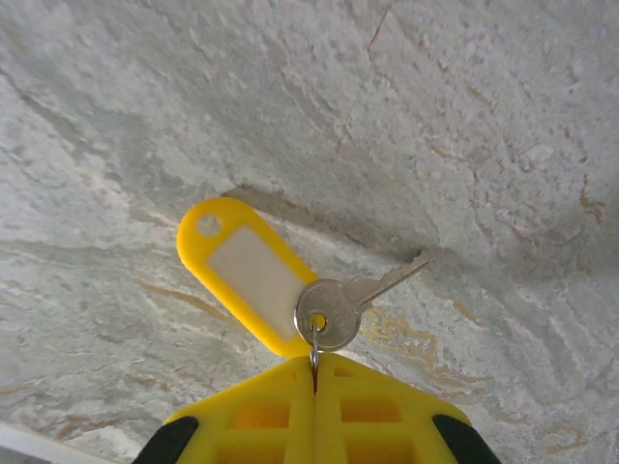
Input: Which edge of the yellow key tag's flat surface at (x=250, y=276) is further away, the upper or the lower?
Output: the lower edge
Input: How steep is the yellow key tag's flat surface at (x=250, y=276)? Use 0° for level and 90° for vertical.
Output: 11 degrees
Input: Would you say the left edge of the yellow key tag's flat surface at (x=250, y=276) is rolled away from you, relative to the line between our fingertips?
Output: no
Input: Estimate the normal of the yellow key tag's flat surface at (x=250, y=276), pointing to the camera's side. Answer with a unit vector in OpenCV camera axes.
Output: (0.15, 0.14, -0.98)
